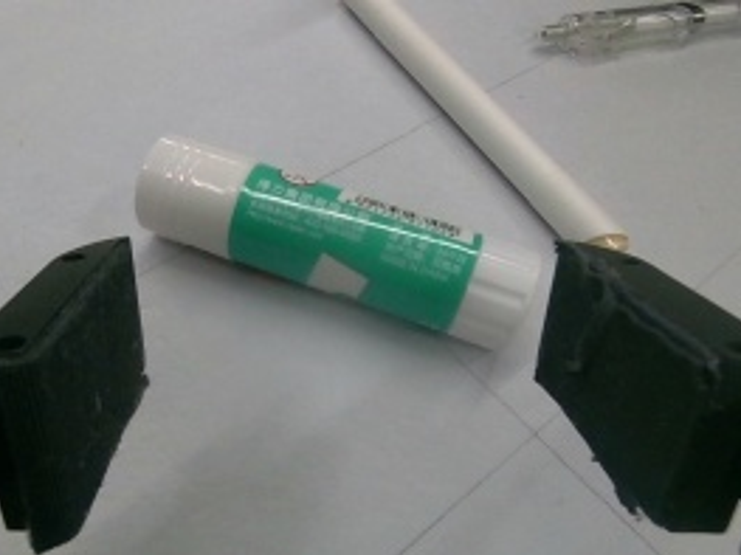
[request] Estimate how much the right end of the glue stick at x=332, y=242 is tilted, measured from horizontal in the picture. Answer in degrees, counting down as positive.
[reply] 19
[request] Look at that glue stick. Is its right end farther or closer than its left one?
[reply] closer
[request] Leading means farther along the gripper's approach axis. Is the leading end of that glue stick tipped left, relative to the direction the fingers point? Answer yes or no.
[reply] yes
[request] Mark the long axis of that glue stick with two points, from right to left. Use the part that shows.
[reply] x=525, y=309 and x=139, y=175
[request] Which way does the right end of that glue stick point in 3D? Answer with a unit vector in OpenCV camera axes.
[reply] x=0.94, y=0.34, z=-0.08
